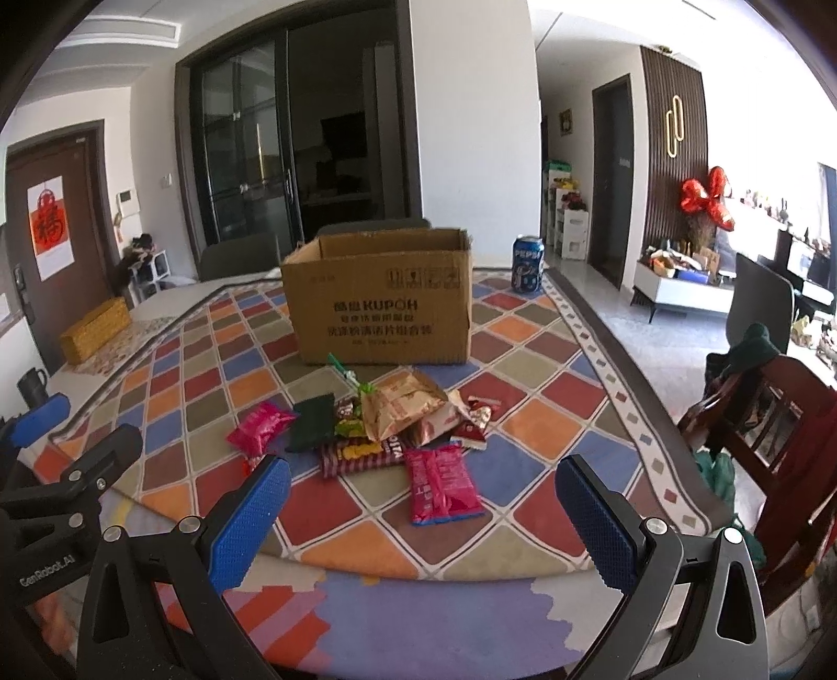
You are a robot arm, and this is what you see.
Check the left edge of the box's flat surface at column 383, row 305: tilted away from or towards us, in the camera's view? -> away
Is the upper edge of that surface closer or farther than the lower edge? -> closer
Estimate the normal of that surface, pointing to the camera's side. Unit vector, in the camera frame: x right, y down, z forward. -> [-0.09, 0.53, -0.85]
